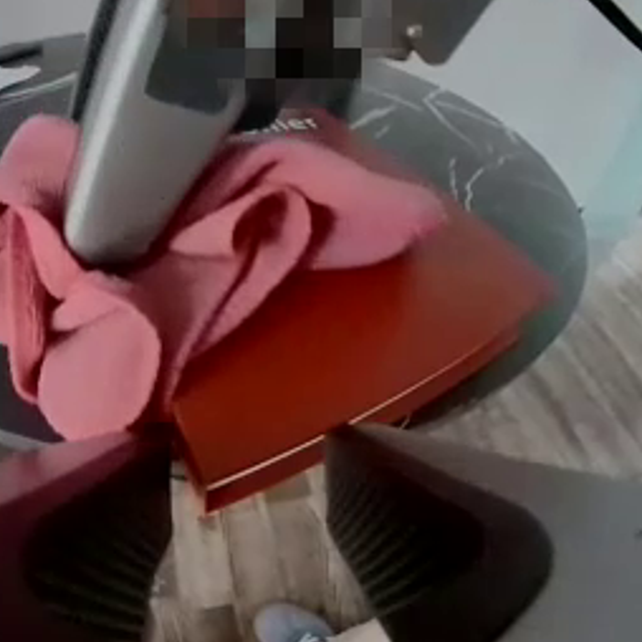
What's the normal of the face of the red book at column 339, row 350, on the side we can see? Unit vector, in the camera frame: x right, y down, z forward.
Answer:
x=0.24, y=-0.57, z=-0.78
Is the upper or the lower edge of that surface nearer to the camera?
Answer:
The lower edge
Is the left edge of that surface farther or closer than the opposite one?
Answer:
Closer
